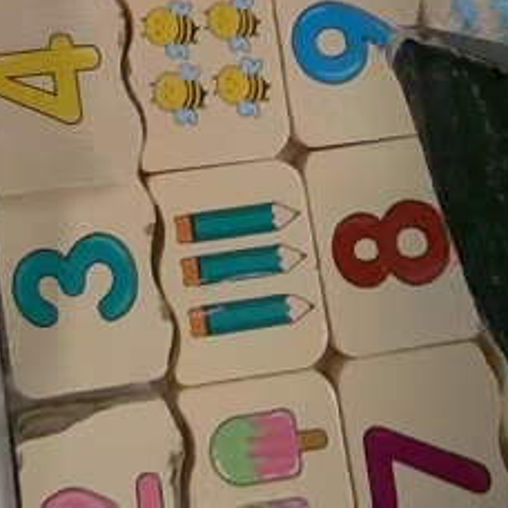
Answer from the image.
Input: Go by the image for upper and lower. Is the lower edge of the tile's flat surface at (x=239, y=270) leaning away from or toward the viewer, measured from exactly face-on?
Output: Away from the viewer
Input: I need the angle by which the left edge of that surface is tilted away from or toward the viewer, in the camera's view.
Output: Toward the viewer by 16 degrees
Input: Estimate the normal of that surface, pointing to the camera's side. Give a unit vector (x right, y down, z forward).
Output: (0.28, 0.14, -0.95)
